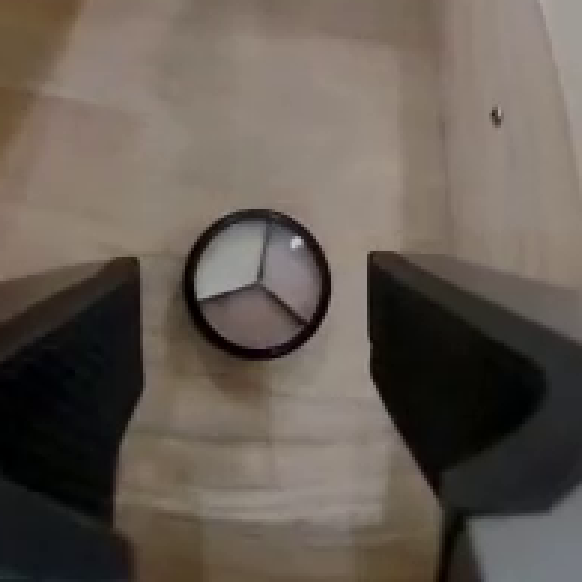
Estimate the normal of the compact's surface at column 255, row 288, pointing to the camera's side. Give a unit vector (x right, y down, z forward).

x=0.09, y=-0.02, z=-1.00

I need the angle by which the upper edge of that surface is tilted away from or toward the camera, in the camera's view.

Away by 1 degree

